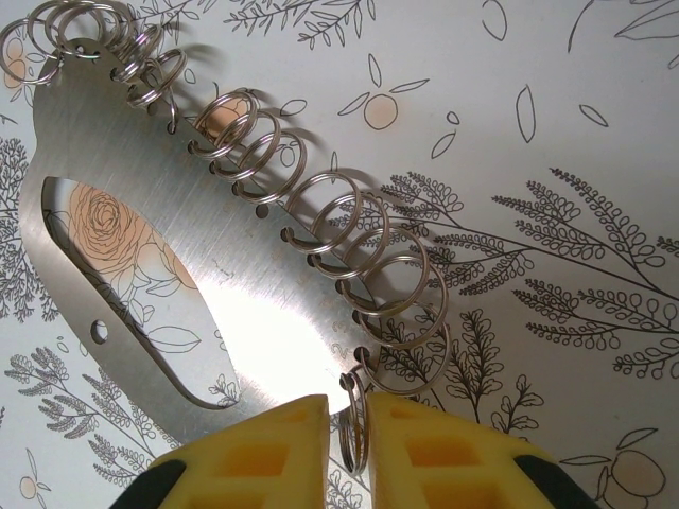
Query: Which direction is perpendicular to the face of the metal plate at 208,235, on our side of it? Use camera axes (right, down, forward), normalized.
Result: (-0.38, 0.02, -0.92)
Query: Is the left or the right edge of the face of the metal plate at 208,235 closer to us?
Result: Right.
